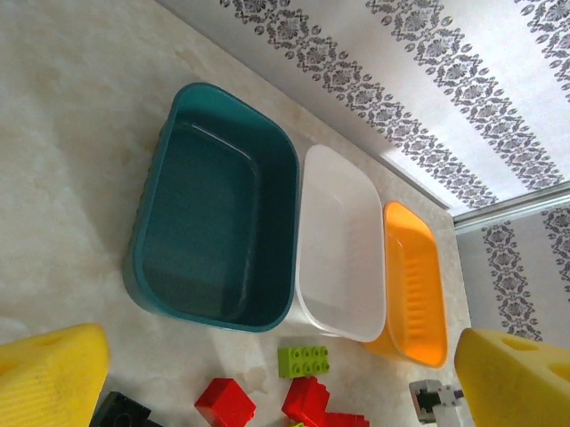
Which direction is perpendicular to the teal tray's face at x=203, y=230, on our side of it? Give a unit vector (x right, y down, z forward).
[0.65, -0.31, -0.69]
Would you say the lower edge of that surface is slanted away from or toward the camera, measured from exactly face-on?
toward
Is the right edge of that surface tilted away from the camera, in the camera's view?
yes
